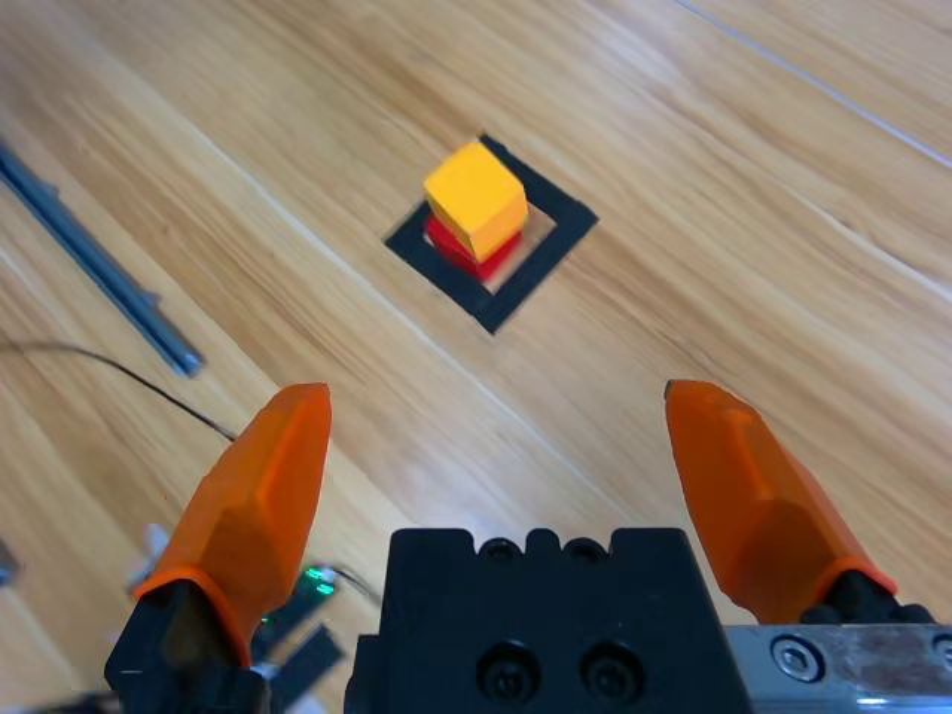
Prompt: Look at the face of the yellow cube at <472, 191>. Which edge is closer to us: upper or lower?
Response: Lower

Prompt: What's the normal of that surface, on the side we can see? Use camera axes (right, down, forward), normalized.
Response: (-0.14, -0.23, -0.96)

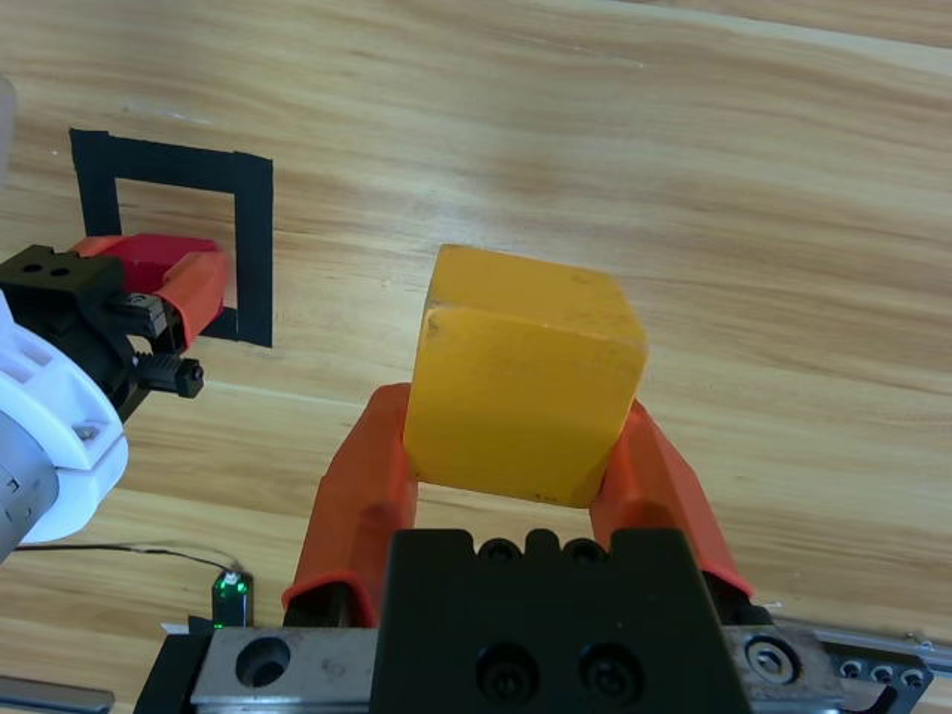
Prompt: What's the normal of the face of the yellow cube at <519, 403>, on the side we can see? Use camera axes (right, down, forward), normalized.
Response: (-0.03, 0.44, -0.90)

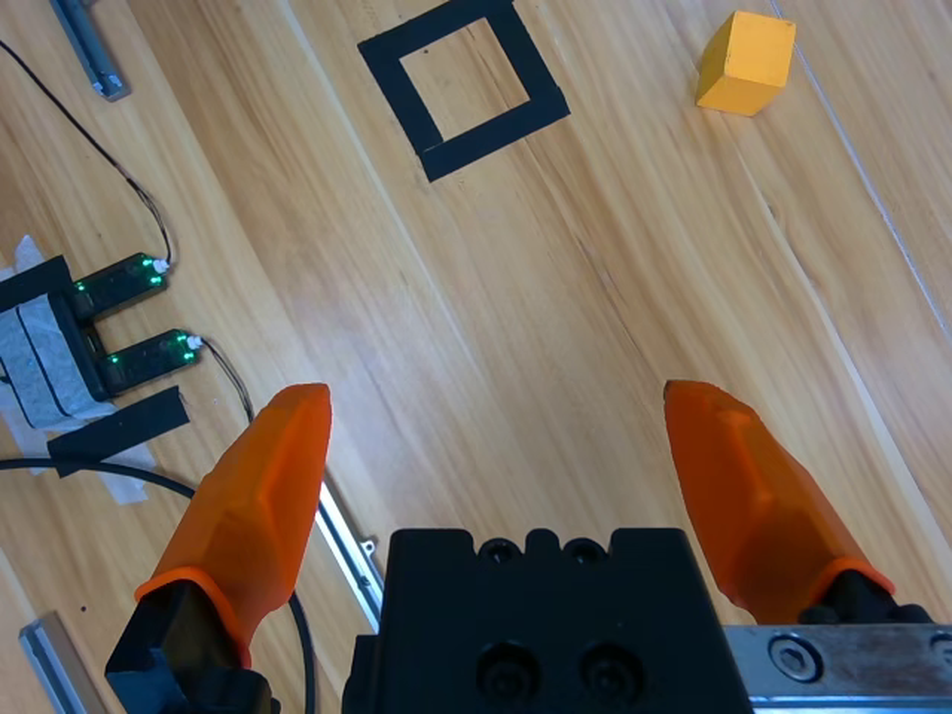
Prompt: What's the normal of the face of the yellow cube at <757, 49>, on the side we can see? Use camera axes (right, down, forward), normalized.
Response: (0.03, -0.02, -1.00)

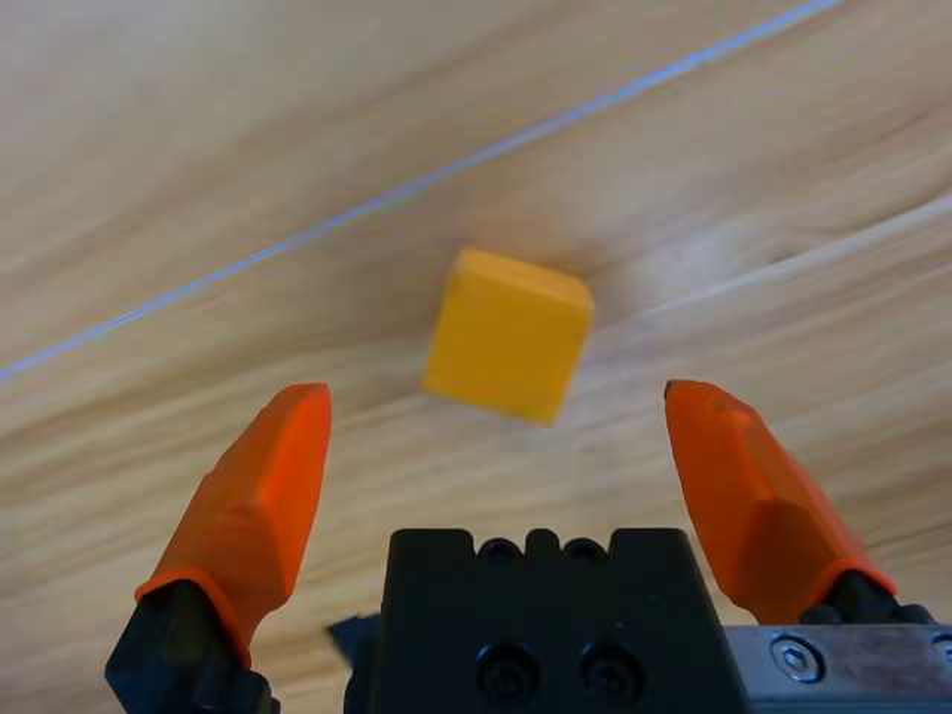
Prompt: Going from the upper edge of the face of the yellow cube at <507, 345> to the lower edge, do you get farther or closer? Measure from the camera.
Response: Farther

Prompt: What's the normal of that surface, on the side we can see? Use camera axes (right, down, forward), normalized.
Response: (-0.08, 0.33, -0.94)

